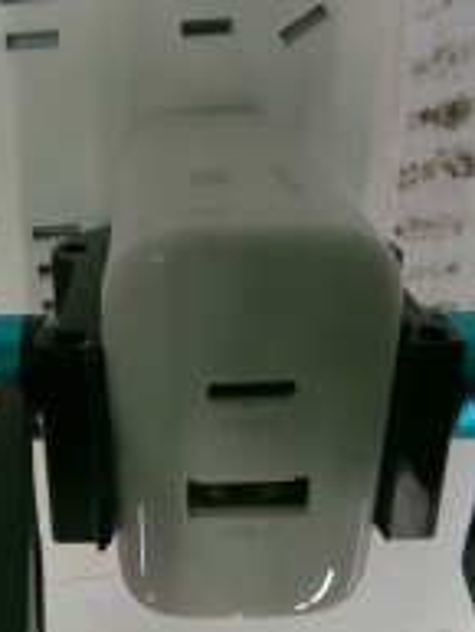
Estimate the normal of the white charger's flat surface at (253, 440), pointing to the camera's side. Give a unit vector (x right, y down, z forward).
(0.13, 0.42, -0.90)
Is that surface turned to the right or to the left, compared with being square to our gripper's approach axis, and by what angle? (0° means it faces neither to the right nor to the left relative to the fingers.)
1° to the right.
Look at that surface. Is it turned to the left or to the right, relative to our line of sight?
To the right.
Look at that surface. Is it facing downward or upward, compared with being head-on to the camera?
Downward.
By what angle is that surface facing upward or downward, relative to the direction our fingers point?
5° downward.
